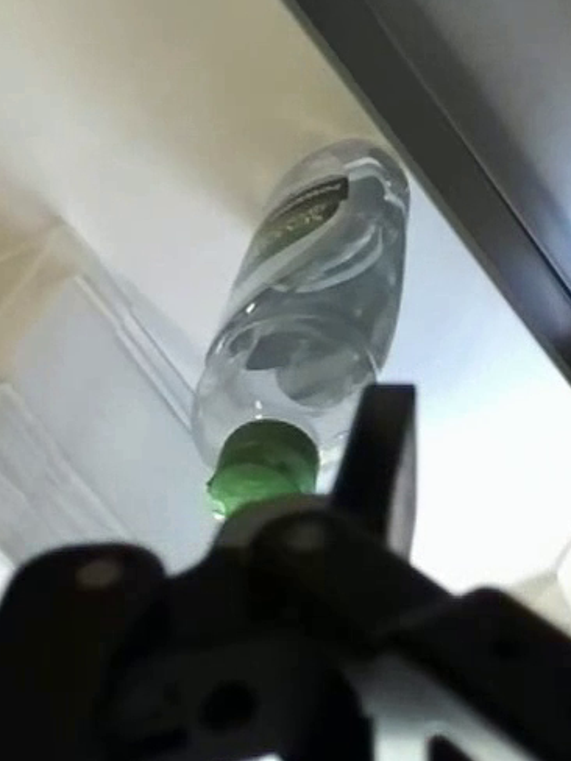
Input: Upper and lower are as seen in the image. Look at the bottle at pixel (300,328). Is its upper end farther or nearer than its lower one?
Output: farther
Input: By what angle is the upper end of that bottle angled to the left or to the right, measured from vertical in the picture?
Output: to the right by 18°
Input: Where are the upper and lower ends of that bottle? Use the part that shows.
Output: (359,140) and (238,521)
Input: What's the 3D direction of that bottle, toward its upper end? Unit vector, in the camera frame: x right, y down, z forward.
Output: x=0.19, y=-0.64, z=0.74
